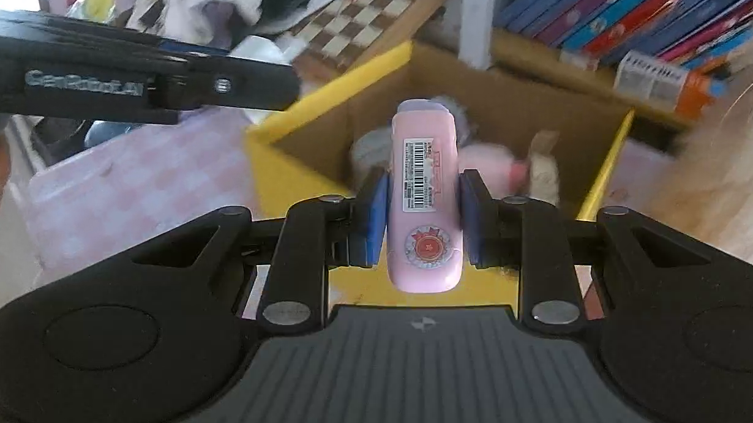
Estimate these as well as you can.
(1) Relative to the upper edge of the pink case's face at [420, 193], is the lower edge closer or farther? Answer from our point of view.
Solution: Closer.
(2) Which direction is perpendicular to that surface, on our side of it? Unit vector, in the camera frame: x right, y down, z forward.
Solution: (-0.13, -0.31, -0.94)
